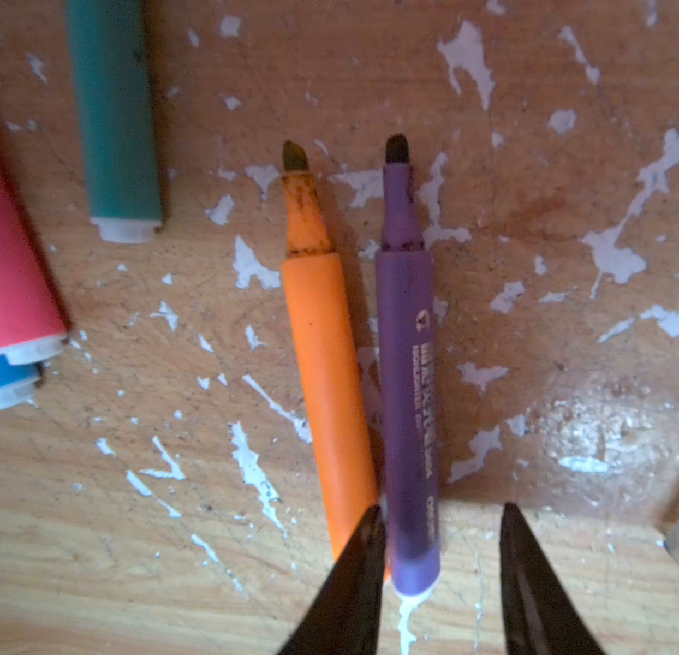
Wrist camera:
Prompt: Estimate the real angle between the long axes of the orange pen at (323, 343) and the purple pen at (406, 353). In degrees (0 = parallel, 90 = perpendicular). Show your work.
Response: Ends: upper (288, 141); lower (359, 548)
Axis, lower to upper (right, down, forward): (-0.17, -0.97, -0.17)
Other ends: upper (395, 135); lower (419, 596)
Other axis, lower to upper: (-0.09, -0.98, -0.19)
Result: 5 degrees.

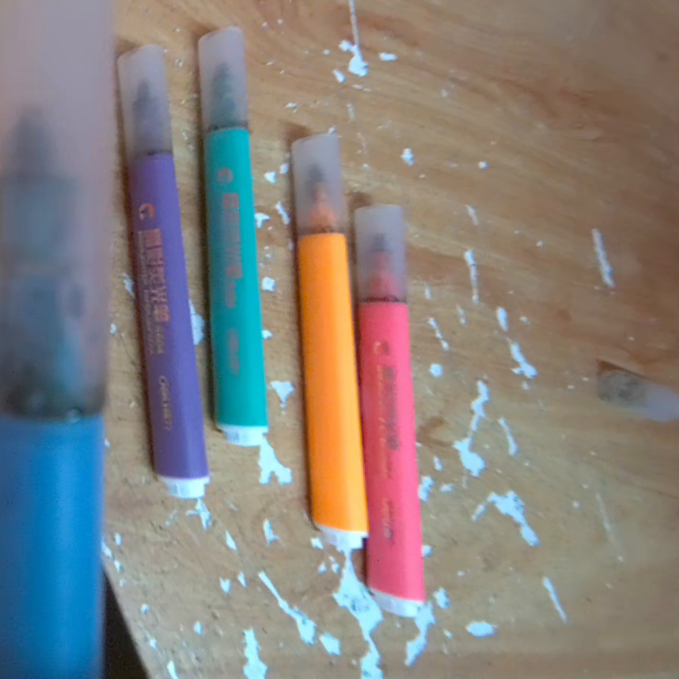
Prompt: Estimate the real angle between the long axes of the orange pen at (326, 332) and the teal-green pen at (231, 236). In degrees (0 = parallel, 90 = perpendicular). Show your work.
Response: Ends: lower (341, 550); upper (313, 136)
Axis, upper to lower (right, down, forward): (0.03, 1.00, -0.06)
Other ends: upper (221, 29); lower (241, 445)
Other axis, lower to upper: (-0.03, -1.00, 0.03)
Result: 2 degrees.

